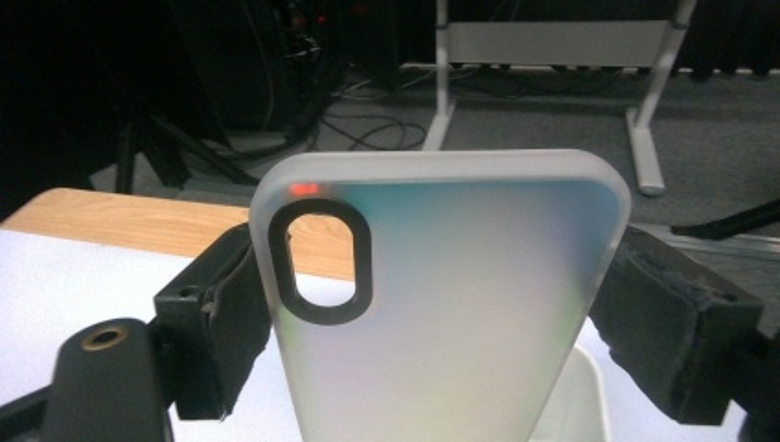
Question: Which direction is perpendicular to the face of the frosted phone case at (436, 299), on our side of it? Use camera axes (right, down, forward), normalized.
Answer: (0.05, 0.52, -0.86)

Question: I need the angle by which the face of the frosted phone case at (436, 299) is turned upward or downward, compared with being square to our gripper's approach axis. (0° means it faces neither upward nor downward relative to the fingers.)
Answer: 14 degrees down.

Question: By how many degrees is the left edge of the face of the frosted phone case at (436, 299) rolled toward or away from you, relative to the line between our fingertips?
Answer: 2 degrees toward.

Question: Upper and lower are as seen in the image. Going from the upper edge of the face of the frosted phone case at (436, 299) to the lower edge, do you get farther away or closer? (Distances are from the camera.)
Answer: Farther away.

